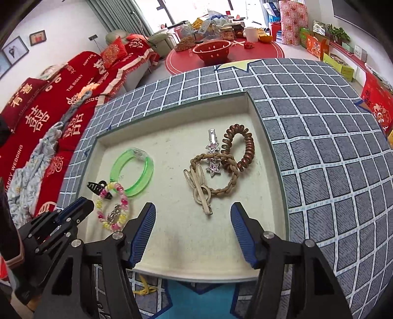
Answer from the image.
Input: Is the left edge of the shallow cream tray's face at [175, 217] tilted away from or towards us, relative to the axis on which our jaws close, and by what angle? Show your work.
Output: Normal (right, down, forward): x=-0.29, y=-0.50, z=-0.81
Line between the fingertips: x=1.00, y=0.00, z=0.03
Result: 19 deg away from us
